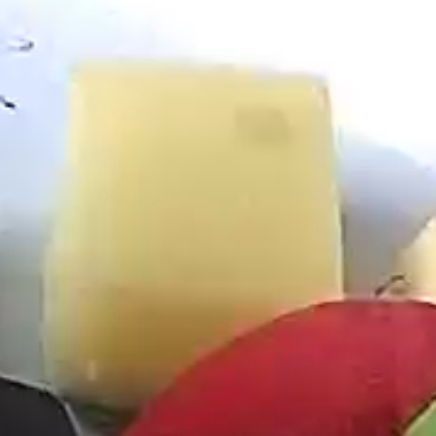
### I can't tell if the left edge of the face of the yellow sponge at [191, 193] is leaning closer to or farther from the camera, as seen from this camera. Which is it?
closer

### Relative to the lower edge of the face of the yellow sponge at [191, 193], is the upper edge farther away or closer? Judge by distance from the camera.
farther away

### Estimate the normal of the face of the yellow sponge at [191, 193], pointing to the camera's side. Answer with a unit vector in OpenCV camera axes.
[0.15, -0.74, -0.65]

